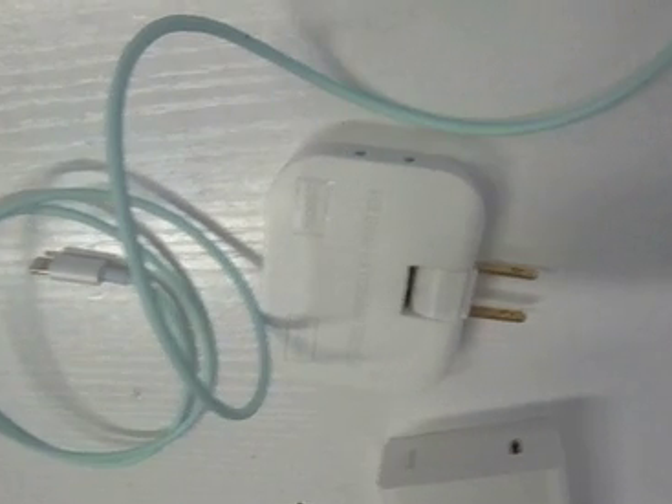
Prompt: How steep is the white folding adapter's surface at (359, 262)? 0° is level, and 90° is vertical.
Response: 2 degrees

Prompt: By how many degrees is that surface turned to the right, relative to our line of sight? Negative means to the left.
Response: -5

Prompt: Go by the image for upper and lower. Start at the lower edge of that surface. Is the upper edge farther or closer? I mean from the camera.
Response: closer

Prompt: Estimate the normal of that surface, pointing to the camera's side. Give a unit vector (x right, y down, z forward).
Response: [-0.12, 0.31, -0.94]

